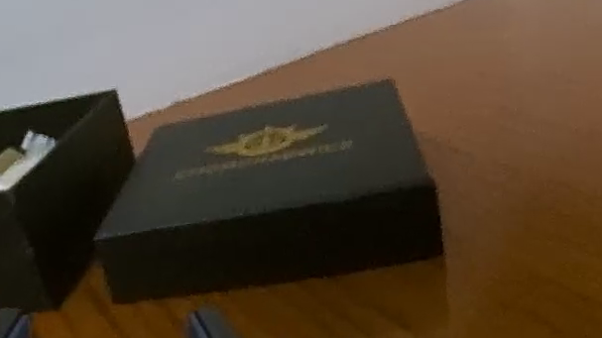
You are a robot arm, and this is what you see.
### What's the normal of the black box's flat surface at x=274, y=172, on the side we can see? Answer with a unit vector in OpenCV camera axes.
x=-0.19, y=-0.90, z=-0.40

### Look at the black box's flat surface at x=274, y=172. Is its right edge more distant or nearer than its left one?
Nearer.

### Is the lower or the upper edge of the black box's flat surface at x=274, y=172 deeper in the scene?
The upper edge.

